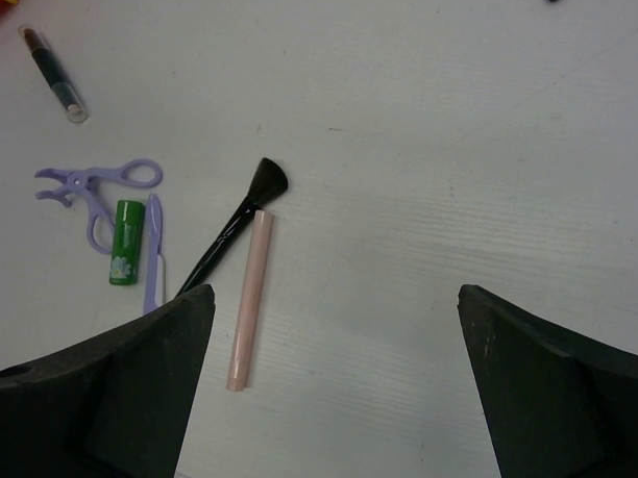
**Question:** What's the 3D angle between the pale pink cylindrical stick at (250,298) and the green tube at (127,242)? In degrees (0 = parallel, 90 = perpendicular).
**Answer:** 6°

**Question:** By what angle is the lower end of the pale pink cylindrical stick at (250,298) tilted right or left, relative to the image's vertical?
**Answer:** left by 10°

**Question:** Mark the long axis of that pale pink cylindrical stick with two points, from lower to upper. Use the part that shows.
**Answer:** (235,391) and (265,211)

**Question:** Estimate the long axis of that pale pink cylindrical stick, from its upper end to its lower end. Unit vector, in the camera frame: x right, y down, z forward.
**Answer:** [-0.15, 0.99, -0.08]

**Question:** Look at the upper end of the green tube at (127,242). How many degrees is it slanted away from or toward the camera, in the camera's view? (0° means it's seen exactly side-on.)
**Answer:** away by 3°

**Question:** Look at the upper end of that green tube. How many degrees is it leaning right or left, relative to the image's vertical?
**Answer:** right by 5°

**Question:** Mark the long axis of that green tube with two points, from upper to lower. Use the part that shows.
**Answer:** (131,200) and (123,285)

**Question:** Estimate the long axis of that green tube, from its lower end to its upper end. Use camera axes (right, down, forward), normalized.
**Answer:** [0.05, -1.00, 0.08]

